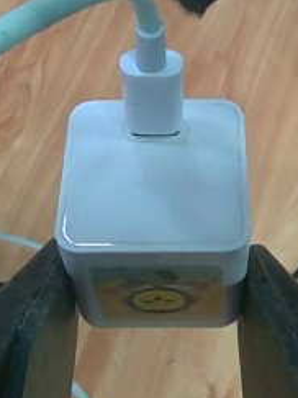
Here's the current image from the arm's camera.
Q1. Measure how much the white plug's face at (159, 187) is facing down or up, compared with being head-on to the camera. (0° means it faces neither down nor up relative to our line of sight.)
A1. 32 degrees up

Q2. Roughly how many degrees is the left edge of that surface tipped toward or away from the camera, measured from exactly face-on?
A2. 1 degree away

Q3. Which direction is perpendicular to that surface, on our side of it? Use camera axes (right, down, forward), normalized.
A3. x=-0.02, y=-0.52, z=-0.85

